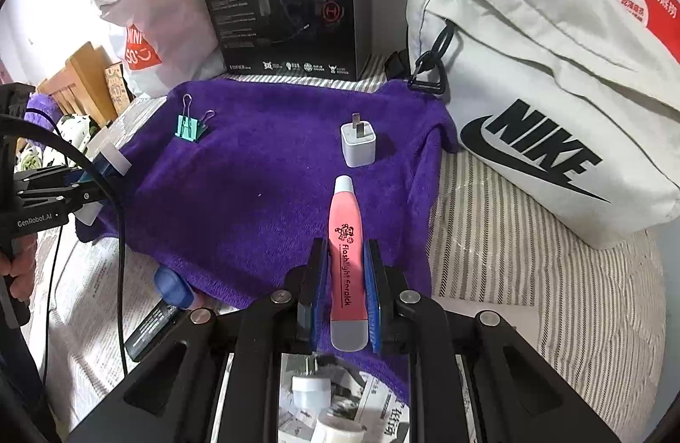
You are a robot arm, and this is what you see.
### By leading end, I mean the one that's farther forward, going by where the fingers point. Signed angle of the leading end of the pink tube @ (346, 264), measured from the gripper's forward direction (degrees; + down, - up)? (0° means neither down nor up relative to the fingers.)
-43

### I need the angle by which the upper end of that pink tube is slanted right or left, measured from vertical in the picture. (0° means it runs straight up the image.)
2° left.

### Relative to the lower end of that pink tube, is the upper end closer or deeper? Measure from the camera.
Deeper.

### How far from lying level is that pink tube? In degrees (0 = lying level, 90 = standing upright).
4°.

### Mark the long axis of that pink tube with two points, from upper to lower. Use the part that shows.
(343, 176) and (350, 351)

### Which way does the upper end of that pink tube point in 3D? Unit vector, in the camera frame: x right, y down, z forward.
[-0.03, -0.92, 0.40]

